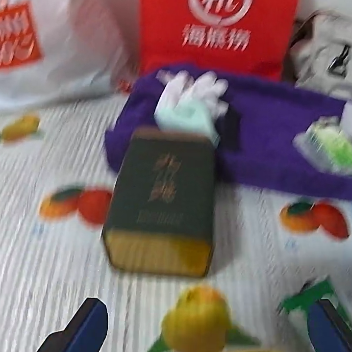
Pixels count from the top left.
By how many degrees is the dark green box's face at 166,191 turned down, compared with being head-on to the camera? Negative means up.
-42
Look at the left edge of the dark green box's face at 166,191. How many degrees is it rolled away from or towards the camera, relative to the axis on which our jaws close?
6° towards
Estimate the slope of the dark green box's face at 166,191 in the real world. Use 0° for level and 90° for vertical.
1°
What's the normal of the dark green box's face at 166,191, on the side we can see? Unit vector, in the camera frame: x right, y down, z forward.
[0.04, -0.71, -0.71]
